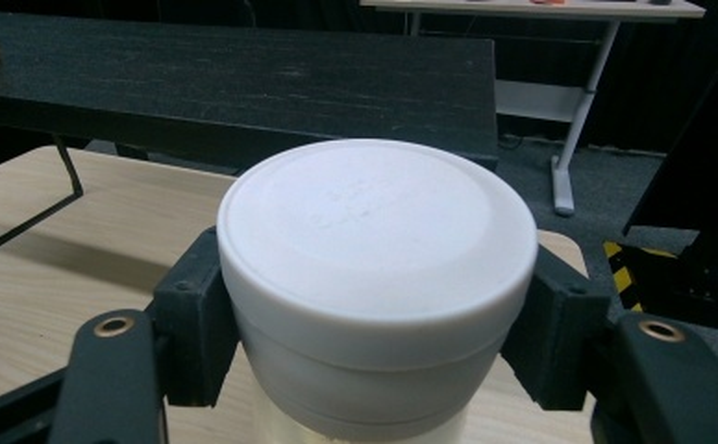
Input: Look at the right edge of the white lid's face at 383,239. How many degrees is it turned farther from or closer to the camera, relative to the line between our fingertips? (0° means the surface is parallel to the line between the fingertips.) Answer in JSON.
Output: {"direction": "none", "degrees": 0}
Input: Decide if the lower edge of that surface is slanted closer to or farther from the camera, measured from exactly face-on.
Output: Closer
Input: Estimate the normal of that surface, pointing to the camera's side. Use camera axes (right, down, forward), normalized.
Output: (0.06, -0.76, -0.64)
